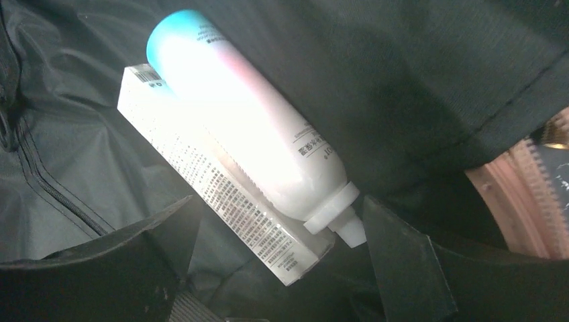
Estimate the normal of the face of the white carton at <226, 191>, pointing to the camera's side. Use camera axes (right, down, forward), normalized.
(-0.46, 0.22, -0.86)
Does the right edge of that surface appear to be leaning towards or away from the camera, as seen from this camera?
Towards.
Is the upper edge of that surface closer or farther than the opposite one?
Closer.
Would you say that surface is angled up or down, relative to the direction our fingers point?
Up.
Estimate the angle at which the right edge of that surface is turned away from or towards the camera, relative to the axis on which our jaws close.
Towards by 28 degrees.
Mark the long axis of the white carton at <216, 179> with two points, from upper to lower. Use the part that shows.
<118, 74> and <306, 275>
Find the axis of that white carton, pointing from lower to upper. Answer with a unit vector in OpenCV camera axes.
(-0.70, -0.68, 0.21)
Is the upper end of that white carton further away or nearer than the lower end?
Further away.
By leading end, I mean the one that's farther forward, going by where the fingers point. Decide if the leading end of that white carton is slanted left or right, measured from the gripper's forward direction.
Left.
